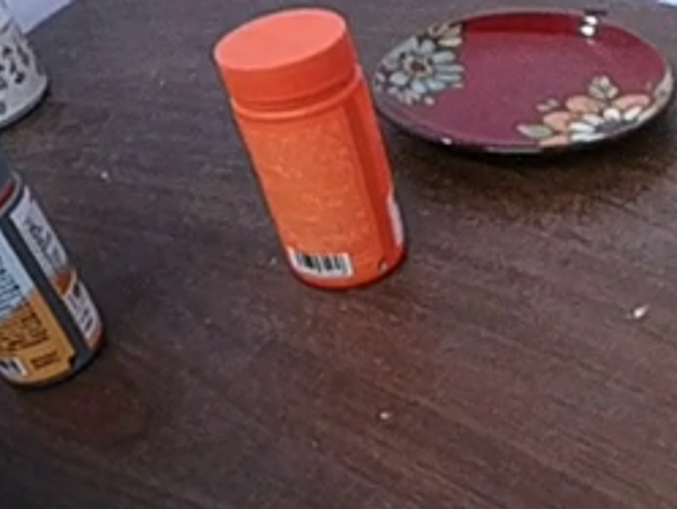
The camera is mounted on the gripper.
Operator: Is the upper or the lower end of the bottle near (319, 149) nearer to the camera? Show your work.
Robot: Ends: lower (356, 286); upper (275, 13)
Axis, upper to lower (right, down, forward): (0.20, 0.82, 0.54)
Result: upper
